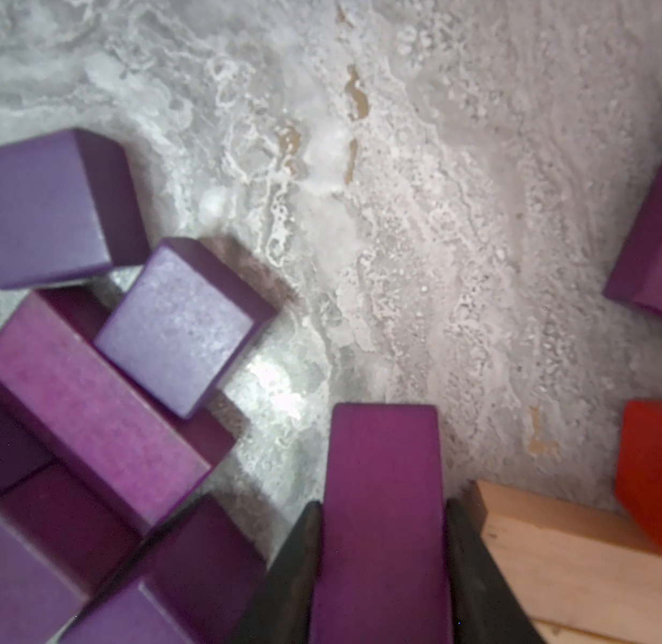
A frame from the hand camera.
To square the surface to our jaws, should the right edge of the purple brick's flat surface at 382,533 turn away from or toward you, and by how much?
Turn it away from me by 2°.

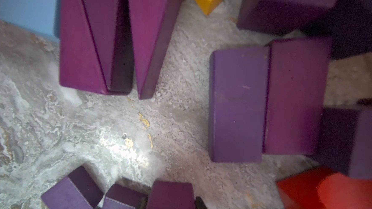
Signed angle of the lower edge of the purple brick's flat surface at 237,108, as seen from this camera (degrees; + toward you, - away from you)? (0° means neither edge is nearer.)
-5

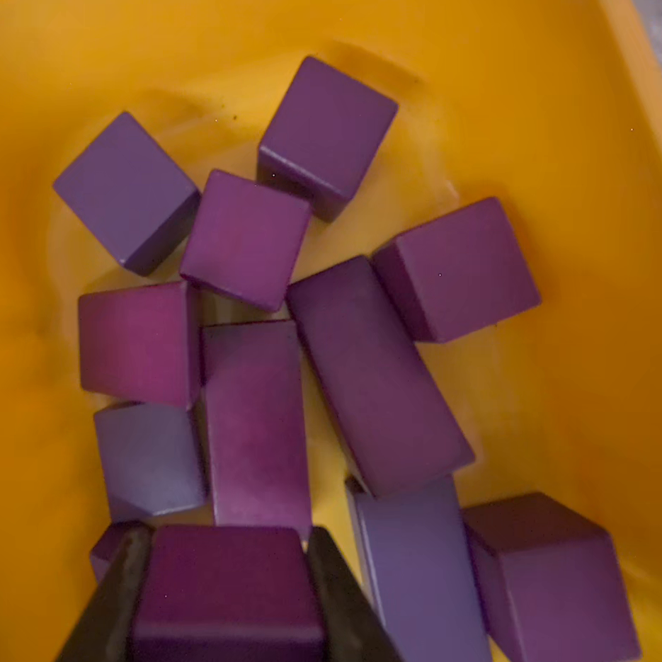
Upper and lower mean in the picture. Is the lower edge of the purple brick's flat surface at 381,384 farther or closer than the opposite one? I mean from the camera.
Closer.

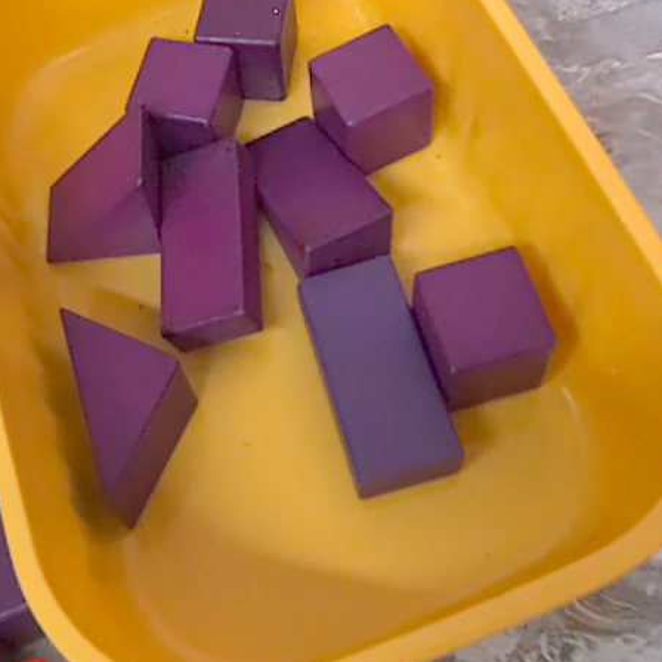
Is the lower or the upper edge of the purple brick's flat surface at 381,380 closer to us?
The lower edge.

